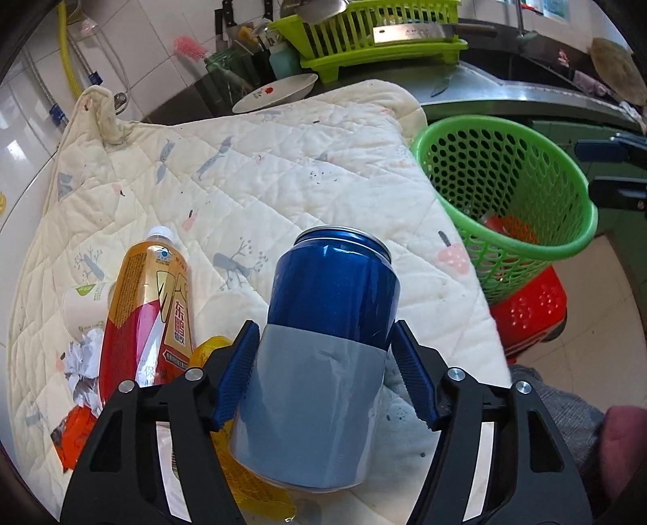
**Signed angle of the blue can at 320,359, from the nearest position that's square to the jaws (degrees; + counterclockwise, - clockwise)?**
-17

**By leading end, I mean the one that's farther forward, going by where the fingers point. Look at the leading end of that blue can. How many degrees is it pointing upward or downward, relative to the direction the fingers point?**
upward by 50°

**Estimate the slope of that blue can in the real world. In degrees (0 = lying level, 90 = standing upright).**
5°

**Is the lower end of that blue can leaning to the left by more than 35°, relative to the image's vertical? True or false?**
false

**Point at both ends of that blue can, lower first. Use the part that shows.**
287,487 and 350,228

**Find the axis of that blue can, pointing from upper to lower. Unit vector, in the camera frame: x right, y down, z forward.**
x=-0.23, y=0.89, z=-0.40

